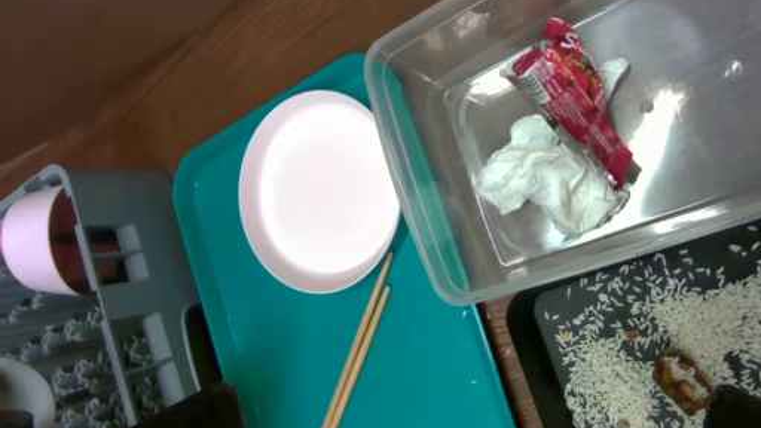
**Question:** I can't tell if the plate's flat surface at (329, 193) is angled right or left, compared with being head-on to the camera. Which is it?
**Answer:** Left.

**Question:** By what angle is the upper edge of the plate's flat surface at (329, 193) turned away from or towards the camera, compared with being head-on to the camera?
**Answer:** 2 degrees away.

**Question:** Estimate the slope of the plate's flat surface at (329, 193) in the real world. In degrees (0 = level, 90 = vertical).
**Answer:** 1 degree.

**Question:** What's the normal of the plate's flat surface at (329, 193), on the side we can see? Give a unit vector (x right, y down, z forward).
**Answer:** (-0.54, 0.00, -0.84)

